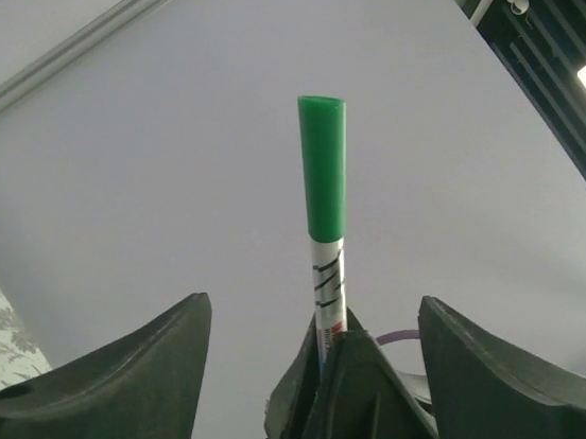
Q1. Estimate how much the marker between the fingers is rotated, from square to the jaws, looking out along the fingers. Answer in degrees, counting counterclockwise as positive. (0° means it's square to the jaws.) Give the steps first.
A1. Ends: upper (320, 96); lower (332, 369)
Axis, lower to upper (right, down, forward): [-0.08, -0.84, -0.54]
Fingers: [0.05, -0.72, 0.69]
Result: 2

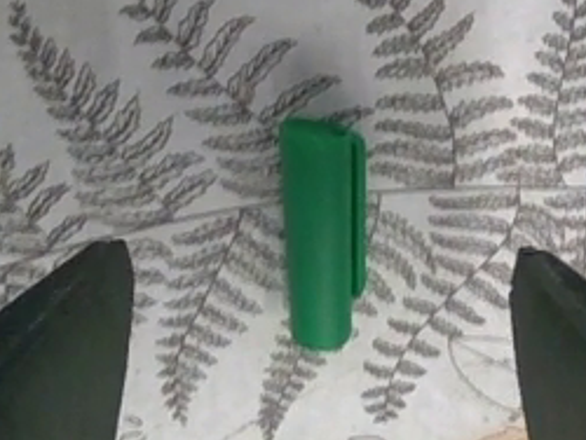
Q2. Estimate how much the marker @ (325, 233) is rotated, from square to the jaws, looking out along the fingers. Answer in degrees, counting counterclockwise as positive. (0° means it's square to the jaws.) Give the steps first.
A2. Ends: upper (326, 119); lower (323, 350)
Axis, lower to upper (right, down, forward): [0.00, -0.92, -0.38]
Fingers: [0.03, -0.81, 0.58]
Result: -1

